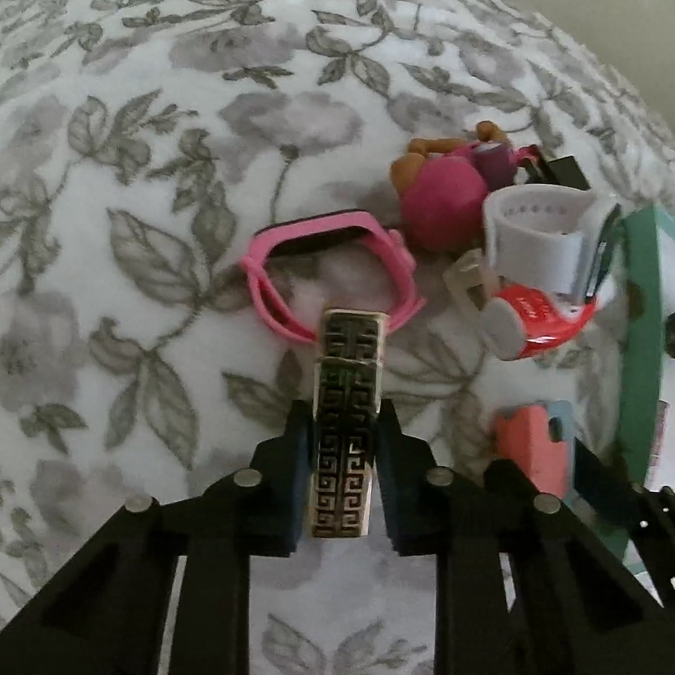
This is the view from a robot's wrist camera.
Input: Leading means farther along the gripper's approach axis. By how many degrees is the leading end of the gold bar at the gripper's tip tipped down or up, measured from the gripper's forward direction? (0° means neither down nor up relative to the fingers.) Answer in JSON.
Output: {"direction": "up", "degrees": 74}
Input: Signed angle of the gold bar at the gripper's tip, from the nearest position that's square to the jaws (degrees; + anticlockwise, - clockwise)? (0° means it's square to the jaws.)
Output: -5
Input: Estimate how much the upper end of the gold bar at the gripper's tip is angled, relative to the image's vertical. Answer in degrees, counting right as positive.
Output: 5
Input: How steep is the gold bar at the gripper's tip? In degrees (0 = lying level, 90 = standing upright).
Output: 11 degrees.
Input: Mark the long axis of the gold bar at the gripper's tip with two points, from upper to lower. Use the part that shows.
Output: x=355, y=310 and x=334, y=539
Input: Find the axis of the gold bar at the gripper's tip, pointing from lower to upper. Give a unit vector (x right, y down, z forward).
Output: x=0.08, y=-1.00, z=-0.04
